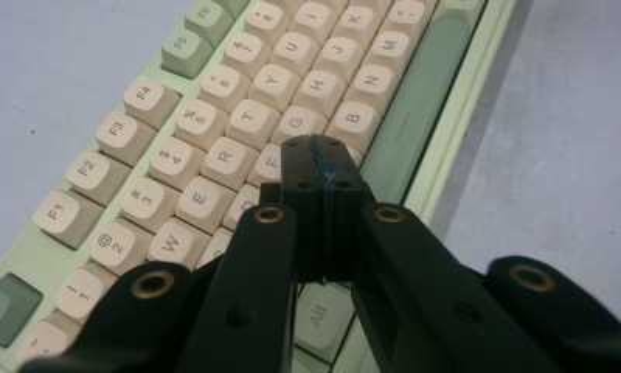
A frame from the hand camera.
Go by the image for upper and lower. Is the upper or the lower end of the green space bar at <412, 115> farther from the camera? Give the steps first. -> Ends: upper <454, 17>; lower <375, 199>
Axis, lower to upper (right, down, forward): x=0.43, y=-0.85, z=0.31
Result: Upper
